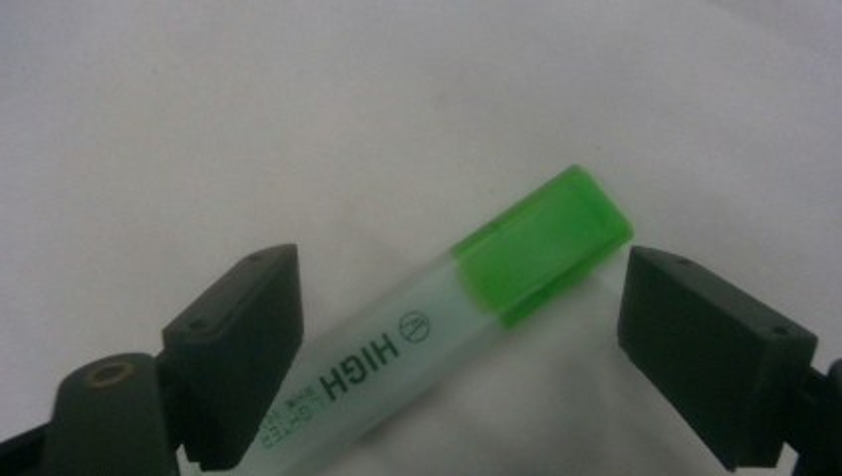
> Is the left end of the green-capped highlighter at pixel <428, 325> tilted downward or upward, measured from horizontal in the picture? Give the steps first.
Ends: left <233, 470>; right <603, 193>
Result: down
